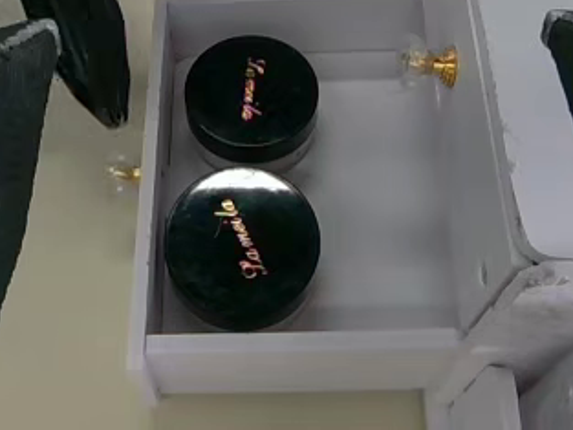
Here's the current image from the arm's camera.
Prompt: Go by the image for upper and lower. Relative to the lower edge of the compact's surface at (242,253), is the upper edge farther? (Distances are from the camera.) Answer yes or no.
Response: Yes

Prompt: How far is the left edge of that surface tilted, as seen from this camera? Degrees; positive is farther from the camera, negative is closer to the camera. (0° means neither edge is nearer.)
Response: -1

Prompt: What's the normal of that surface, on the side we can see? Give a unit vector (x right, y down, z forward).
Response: (0.06, -0.34, -0.94)

